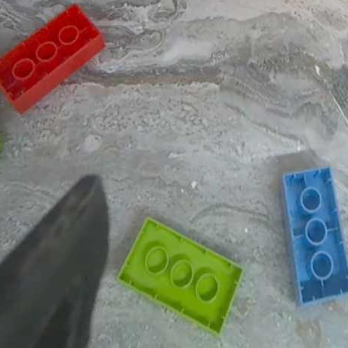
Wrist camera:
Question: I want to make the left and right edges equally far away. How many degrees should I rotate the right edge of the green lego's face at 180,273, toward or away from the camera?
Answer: Turn it 3° away from the camera.

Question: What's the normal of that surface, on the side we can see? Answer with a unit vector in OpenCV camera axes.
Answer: (-0.07, -0.22, -0.97)

